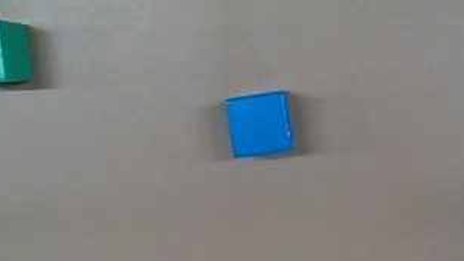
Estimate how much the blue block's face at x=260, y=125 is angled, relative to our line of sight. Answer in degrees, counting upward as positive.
-5
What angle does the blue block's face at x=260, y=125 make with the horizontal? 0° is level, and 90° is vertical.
3°.
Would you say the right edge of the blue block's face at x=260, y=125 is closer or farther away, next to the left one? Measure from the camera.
Closer.
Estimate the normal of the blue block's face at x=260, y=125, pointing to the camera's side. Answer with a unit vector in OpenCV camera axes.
(-0.19, 0.09, -0.98)
